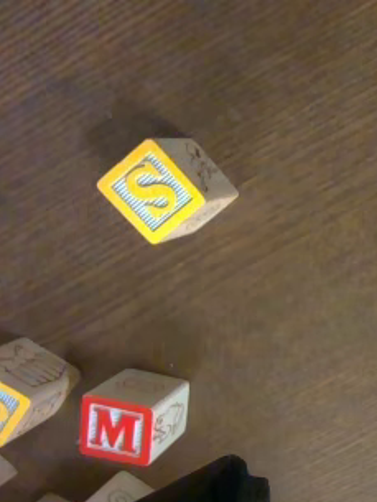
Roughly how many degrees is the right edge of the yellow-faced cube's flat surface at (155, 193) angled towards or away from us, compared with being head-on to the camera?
towards by 29 deg
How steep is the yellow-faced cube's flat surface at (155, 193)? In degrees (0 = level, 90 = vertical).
2 deg
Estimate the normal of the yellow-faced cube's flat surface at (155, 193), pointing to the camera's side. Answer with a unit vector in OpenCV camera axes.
(-0.44, 0.21, -0.87)
